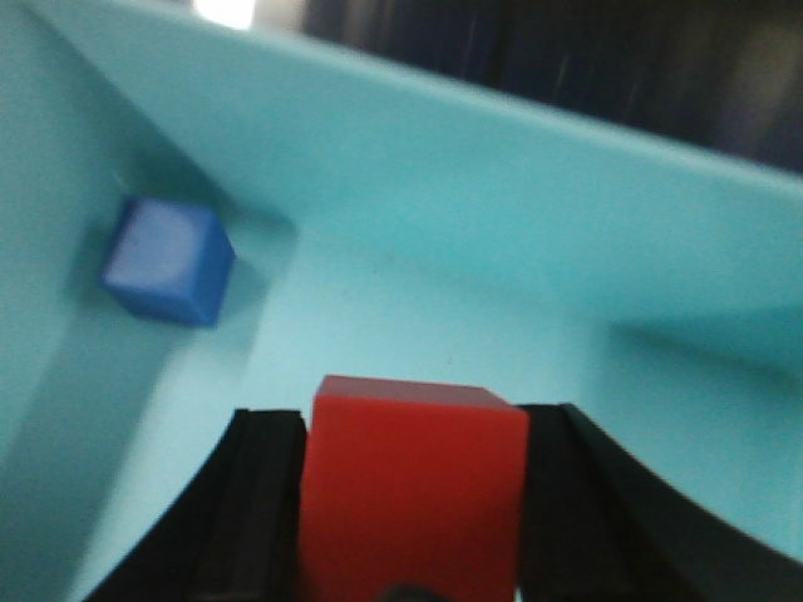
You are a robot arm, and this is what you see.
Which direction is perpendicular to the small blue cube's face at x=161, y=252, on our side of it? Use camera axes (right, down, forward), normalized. (0.06, -0.33, -0.94)
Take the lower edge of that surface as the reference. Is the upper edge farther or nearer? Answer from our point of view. Farther.
